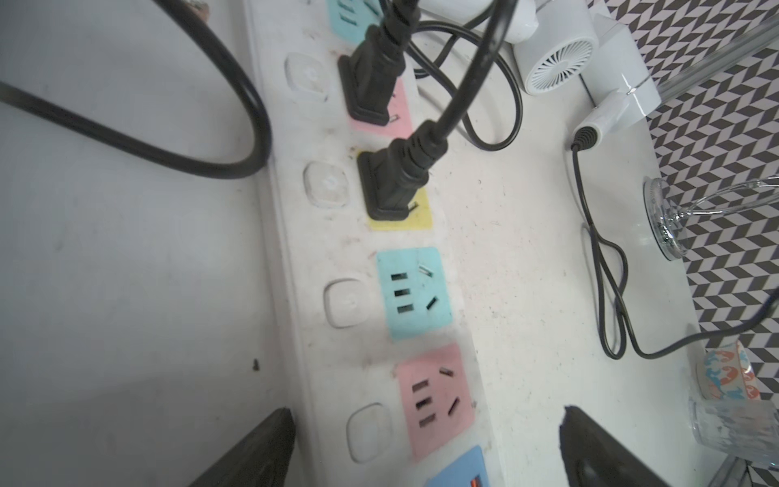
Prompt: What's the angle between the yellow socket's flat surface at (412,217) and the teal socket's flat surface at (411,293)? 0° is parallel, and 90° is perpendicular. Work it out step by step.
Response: Normal (right, down, forward): x=0.49, y=-0.25, z=-0.84
Other normal: x=0.48, y=-0.28, z=-0.83
Result: 2 deg

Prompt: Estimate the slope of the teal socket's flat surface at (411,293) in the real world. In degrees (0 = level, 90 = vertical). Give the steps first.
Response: Normal (right, down, forward): x=0.48, y=-0.28, z=-0.83
Up: x=0.50, y=-0.28, z=-0.82
Result: 1 deg

